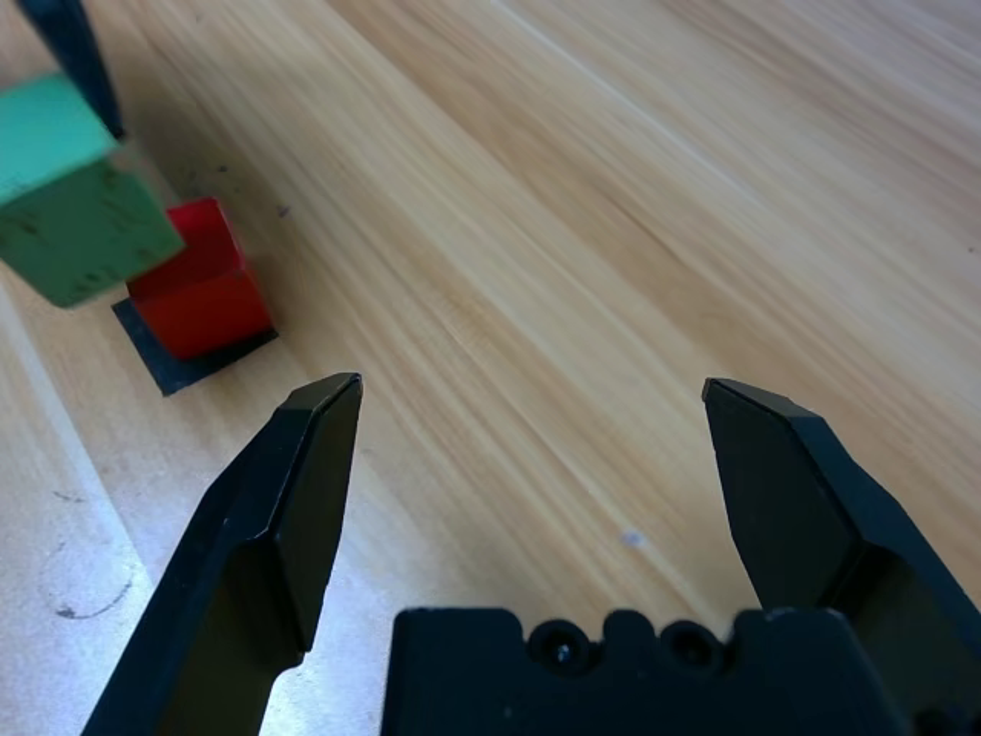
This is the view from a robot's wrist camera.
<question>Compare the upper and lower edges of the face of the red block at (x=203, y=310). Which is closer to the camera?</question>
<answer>Upper</answer>
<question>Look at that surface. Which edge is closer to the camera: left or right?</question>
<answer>Left</answer>
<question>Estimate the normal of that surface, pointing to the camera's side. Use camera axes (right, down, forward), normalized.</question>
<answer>(0.51, 0.76, -0.41)</answer>
